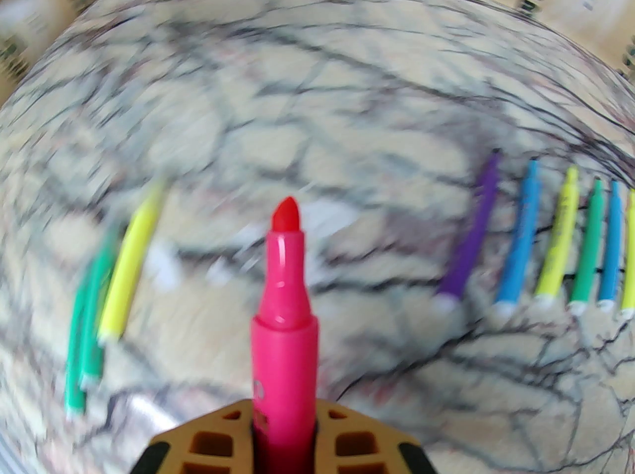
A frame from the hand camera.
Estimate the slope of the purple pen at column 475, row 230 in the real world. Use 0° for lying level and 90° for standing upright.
3 degrees.
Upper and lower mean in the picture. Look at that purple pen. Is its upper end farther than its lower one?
Yes.
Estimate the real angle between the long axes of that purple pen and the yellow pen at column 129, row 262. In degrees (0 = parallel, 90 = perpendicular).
21 degrees.
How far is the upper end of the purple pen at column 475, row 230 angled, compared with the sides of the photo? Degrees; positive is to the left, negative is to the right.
-18
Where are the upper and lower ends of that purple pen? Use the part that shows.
column 496, row 148 and column 444, row 310
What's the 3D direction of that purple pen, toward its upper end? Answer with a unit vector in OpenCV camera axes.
(0.49, -0.81, 0.31)
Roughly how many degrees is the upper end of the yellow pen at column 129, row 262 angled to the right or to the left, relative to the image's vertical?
Right by 18 degrees.
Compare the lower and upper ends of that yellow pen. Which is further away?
Upper.
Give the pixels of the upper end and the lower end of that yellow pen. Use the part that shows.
column 160, row 179 and column 106, row 346
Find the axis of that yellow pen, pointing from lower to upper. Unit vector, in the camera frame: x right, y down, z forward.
(0.15, -0.91, 0.39)
